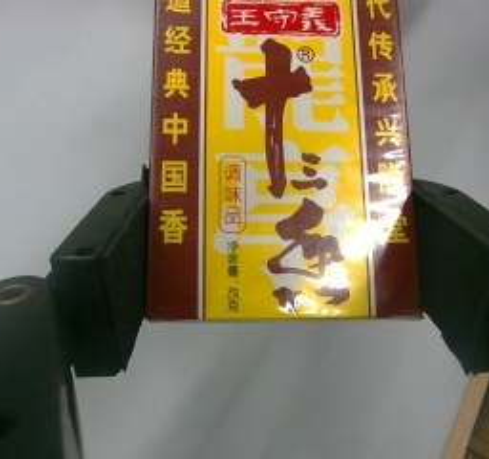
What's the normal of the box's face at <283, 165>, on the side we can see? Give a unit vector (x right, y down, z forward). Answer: [0.04, -0.16, -0.99]
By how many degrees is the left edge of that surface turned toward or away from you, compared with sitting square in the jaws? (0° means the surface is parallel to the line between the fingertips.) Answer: 3 degrees toward
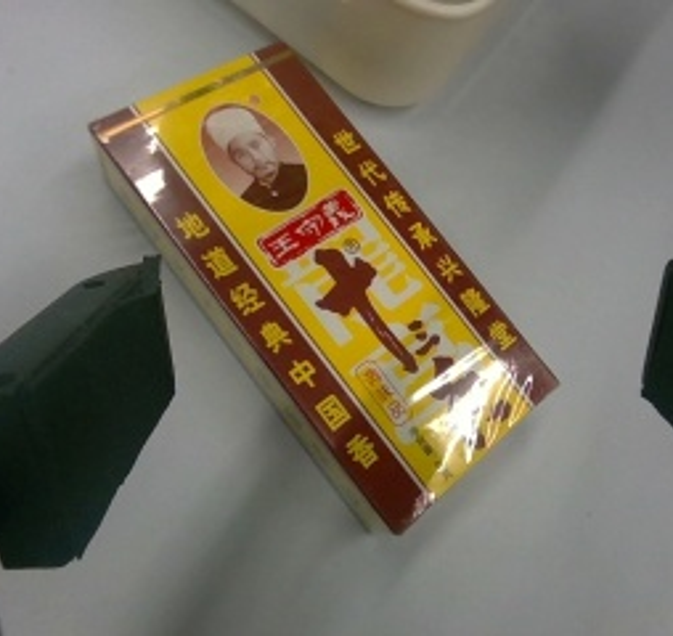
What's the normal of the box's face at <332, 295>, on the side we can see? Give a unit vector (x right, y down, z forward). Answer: [0.21, -0.31, -0.93]
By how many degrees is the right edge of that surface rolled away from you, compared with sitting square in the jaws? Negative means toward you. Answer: 16
